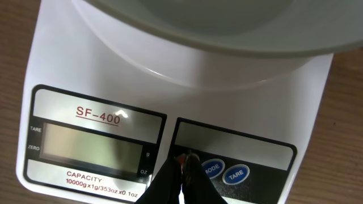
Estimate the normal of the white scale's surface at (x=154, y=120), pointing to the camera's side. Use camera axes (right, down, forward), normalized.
(0.02, 0.15, -0.99)

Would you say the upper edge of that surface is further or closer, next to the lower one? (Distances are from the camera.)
Closer

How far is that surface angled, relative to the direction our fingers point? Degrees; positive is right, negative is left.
2

